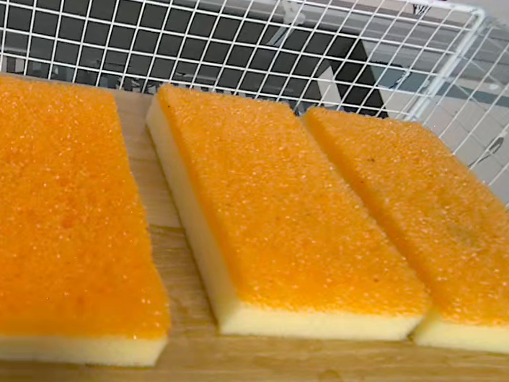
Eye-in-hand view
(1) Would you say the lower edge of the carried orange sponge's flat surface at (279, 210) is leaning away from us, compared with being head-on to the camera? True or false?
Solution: False
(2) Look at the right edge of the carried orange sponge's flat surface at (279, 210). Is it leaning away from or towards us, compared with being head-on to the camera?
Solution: Away
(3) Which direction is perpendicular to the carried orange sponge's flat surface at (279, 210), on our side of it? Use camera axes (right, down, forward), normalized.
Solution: (0.41, -0.73, -0.54)
